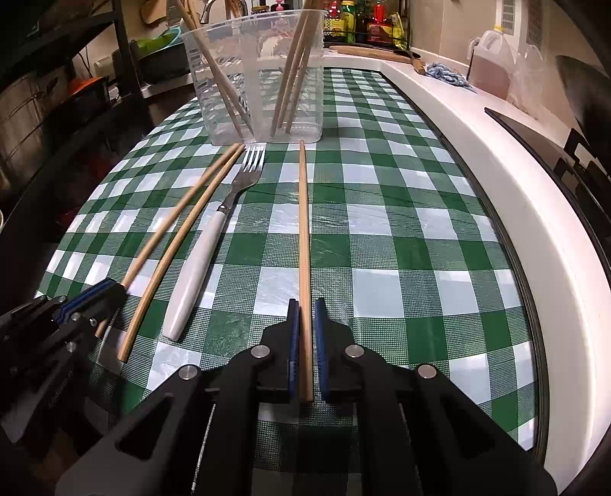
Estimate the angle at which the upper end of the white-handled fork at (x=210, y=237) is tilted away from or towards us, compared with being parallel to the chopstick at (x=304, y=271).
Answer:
towards us by 3 deg
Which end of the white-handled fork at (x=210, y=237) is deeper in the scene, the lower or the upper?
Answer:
the upper end
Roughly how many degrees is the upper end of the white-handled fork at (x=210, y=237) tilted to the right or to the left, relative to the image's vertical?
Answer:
to the right by 27 deg
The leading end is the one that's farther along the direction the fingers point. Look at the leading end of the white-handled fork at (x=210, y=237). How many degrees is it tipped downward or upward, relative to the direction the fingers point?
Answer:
upward by 35 deg
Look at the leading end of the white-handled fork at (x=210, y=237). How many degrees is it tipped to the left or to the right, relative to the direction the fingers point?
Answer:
to the right by 10 deg
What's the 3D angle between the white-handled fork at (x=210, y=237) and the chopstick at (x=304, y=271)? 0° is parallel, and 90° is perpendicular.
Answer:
9 deg
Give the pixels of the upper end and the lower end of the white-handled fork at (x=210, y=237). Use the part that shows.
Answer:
(x=266, y=144) and (x=166, y=337)
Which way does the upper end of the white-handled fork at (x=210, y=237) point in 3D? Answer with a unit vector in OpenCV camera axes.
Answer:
(0.14, -0.75, 0.64)
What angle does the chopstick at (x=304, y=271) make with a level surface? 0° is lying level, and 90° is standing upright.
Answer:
2 deg
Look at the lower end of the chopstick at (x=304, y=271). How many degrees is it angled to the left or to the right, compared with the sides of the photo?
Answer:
to the right by 1 deg
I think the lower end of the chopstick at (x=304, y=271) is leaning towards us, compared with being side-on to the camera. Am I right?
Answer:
yes
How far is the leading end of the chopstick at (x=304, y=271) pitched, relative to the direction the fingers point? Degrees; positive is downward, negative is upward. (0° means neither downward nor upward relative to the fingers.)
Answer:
-37
